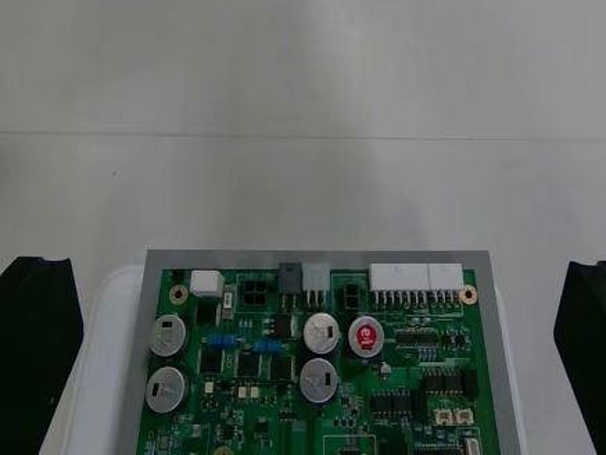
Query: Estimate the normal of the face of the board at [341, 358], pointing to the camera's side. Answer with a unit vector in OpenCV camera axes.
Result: [-0.02, -0.13, -0.99]
